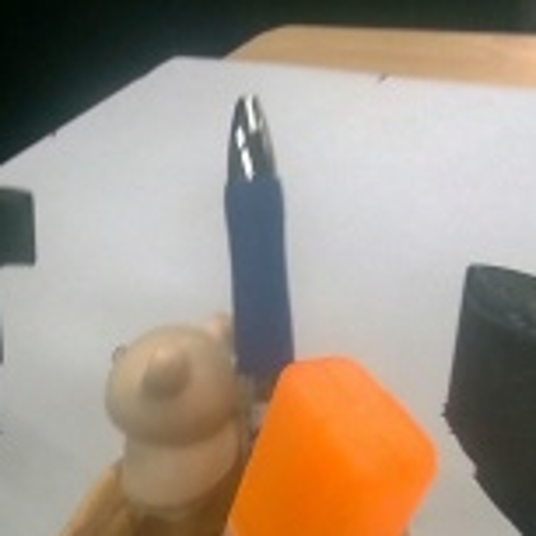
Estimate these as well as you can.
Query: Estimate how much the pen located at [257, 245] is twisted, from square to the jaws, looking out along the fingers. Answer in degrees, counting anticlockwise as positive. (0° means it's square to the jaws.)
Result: 6
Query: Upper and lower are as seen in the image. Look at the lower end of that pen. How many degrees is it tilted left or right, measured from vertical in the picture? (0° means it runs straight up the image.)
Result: 5° right
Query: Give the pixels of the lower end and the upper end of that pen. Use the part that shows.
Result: [270, 390] and [243, 96]
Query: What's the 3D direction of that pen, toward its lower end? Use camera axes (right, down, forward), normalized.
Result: [0.10, 1.00, 0.02]
